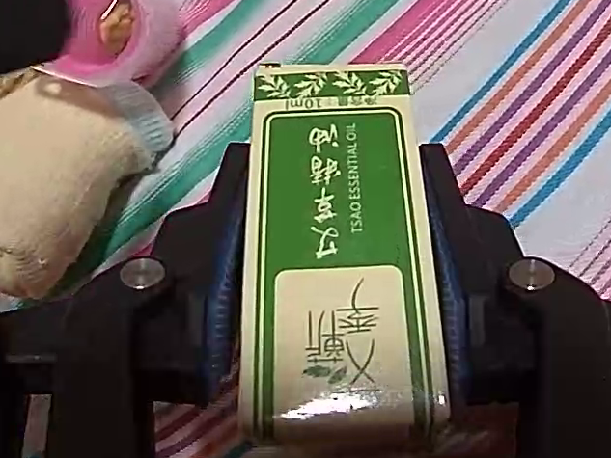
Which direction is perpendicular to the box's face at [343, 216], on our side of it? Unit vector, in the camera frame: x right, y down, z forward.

x=-0.08, y=-0.48, z=-0.88

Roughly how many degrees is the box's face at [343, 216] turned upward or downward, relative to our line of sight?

upward by 30°

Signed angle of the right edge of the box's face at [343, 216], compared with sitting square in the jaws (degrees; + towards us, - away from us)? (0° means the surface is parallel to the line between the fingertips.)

3

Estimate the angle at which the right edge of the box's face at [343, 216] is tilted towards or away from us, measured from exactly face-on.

towards us by 2°

